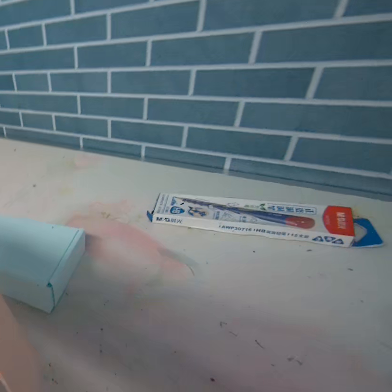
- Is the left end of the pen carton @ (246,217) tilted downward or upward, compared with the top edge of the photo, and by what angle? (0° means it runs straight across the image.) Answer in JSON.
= {"direction": "up", "degrees": 7}
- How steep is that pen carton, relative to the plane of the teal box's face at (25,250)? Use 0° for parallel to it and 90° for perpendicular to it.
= 1°
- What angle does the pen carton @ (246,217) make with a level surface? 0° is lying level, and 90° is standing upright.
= 0°
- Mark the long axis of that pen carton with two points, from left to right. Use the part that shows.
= (148,205) and (383,234)
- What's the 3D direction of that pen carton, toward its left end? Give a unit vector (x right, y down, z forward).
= [-0.99, -0.15, 0.06]
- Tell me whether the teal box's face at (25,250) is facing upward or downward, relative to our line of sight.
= up
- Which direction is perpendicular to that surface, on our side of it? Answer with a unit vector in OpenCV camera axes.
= [0.10, -0.80, -0.59]
